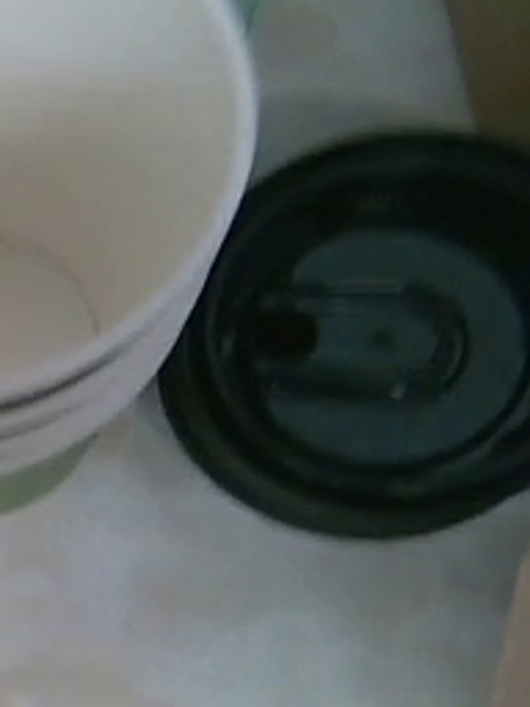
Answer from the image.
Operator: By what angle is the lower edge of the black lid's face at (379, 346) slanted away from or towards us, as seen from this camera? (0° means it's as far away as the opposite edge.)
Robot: towards by 18 degrees
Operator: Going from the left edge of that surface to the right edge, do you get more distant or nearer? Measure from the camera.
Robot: more distant
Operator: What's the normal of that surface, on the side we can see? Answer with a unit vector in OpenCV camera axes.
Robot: [0.23, -0.29, -0.93]
